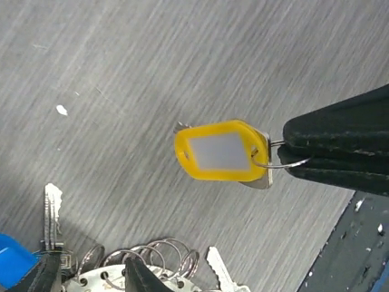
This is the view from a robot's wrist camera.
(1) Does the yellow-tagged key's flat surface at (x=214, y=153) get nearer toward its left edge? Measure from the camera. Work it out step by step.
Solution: Normal (right, down, forward): (-0.76, 0.36, -0.54)
Result: No.
